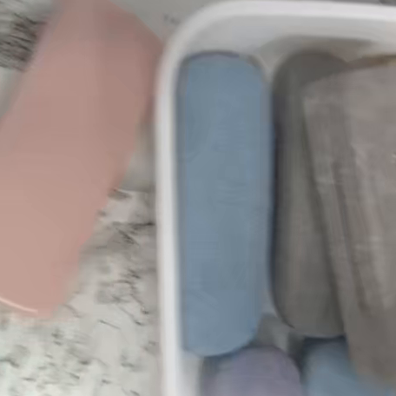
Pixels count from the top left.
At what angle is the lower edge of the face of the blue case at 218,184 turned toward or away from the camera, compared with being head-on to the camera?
Away by 2 degrees.
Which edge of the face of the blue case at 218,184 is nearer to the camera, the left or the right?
Left.
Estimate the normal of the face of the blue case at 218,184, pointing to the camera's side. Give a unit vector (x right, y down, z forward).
x=0.41, y=0.05, z=-0.91
